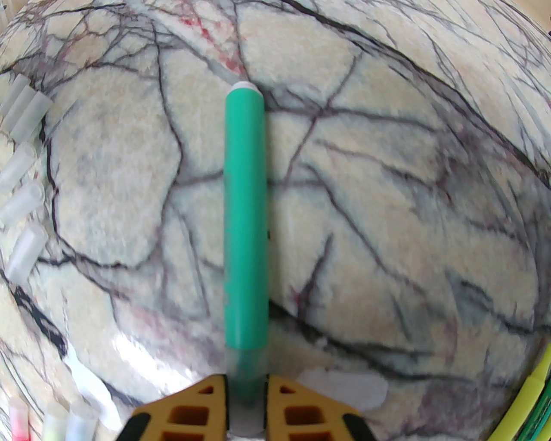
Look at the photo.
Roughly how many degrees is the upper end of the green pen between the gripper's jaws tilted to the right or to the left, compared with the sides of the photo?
1 deg to the left
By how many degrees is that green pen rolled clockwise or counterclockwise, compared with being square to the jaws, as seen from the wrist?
0 deg
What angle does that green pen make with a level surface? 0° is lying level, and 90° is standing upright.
0 deg
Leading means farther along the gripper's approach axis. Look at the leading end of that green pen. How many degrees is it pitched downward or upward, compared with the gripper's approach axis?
53 deg upward
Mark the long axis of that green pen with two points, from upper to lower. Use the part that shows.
<244, 81> and <248, 436>
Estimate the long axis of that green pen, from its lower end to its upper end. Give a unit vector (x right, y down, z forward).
x=-0.03, y=-0.98, z=0.18
